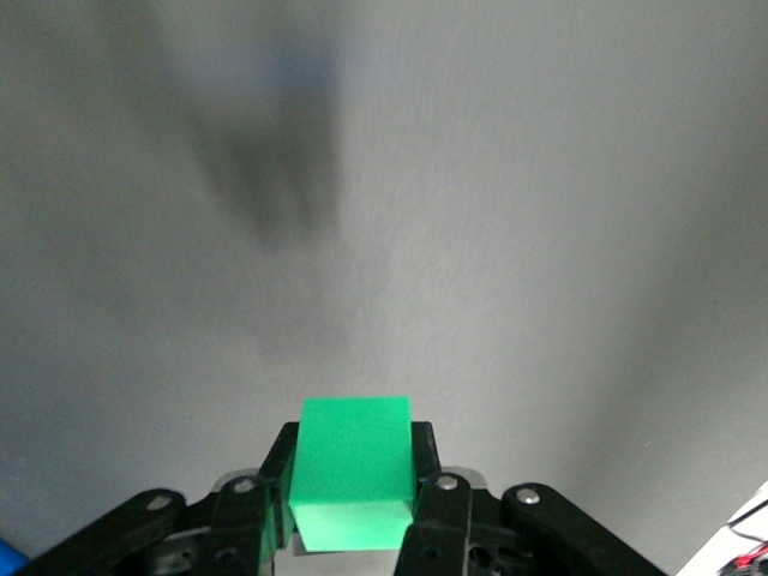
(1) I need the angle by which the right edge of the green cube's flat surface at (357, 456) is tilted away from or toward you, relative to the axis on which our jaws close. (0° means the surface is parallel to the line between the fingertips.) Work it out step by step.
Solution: Normal (right, down, forward): [0.00, -0.77, -0.63]
Line between the fingertips: [1.00, -0.02, -0.01]
Result: Away from me by 1 degree.
